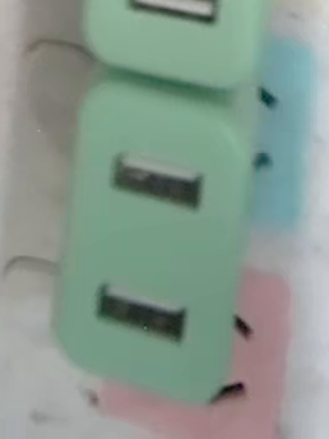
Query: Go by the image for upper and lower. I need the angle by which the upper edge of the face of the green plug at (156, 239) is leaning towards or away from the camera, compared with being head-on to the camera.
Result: towards by 29 degrees
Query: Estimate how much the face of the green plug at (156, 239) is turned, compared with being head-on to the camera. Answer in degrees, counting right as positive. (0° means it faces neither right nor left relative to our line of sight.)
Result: -7
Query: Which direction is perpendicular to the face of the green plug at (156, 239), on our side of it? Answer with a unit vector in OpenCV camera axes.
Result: (-0.10, 0.46, -0.88)
